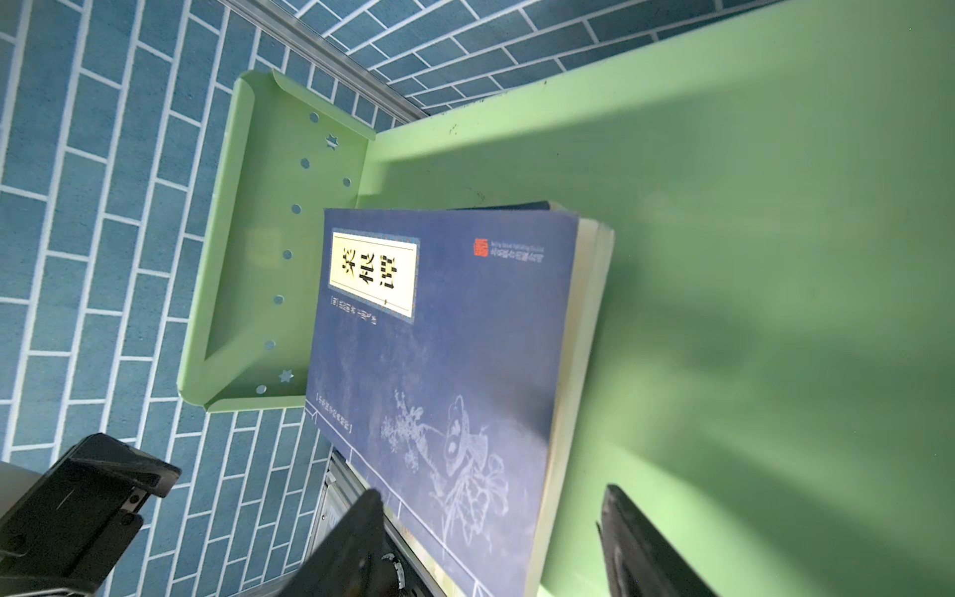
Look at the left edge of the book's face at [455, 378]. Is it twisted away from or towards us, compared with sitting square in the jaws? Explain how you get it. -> Normal (right, down, forward): x=-0.71, y=-0.07, z=-0.70
Line between the fingertips: x=1.00, y=0.00, z=-0.01
Result: Away
